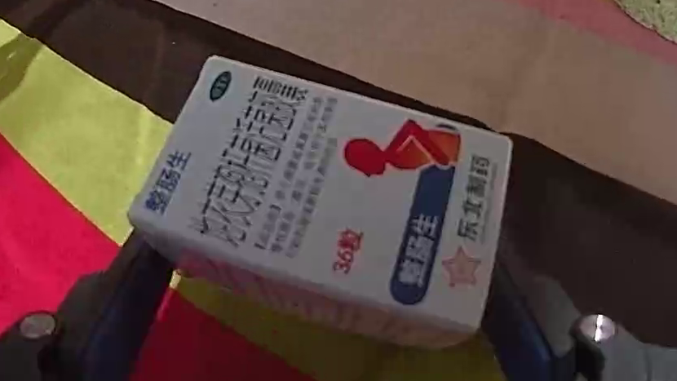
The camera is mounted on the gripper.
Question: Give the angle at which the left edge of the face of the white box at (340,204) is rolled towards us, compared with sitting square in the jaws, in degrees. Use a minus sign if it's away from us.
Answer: -1

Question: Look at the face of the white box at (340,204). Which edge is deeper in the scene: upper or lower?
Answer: the upper edge

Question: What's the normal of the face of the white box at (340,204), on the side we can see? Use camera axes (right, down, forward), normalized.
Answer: x=0.02, y=-0.38, z=-0.92

